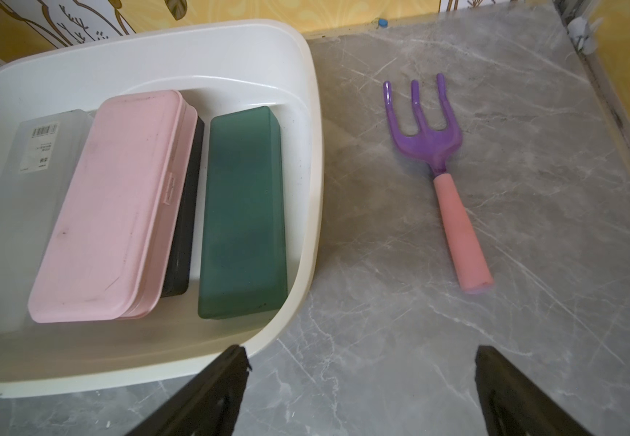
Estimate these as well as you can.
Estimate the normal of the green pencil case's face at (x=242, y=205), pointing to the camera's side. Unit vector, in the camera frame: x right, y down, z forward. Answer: [-0.19, -0.34, -0.92]
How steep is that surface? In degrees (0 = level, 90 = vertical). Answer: 3 deg
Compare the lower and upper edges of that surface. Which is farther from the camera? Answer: upper
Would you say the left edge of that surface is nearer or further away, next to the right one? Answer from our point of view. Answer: further away
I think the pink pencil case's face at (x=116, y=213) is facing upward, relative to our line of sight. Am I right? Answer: yes
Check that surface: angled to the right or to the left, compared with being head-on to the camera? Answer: left
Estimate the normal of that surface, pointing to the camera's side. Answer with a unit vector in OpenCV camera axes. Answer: [-0.24, -0.35, -0.91]
